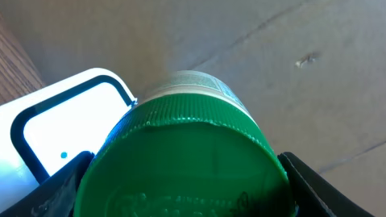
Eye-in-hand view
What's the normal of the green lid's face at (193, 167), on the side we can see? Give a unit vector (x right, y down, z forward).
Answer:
[0.07, 0.29, -0.95]
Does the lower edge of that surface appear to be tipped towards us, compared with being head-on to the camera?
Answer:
No
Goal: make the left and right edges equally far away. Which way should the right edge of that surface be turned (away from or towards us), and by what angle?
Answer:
Turn it towards us by 5 degrees
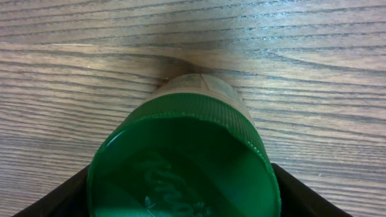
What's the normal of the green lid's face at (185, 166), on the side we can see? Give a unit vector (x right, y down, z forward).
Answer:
[-0.04, 0.19, -0.98]
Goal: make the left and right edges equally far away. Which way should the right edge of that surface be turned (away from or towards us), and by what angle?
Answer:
Turn it away from us by 5 degrees
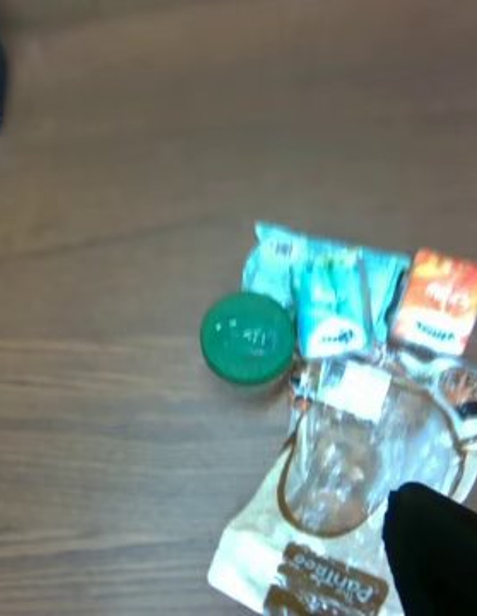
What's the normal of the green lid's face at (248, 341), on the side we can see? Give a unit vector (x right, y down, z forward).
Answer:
[-0.05, -0.24, -0.97]
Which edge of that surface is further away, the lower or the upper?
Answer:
The upper edge
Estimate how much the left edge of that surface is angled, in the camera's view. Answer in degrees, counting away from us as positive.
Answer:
2
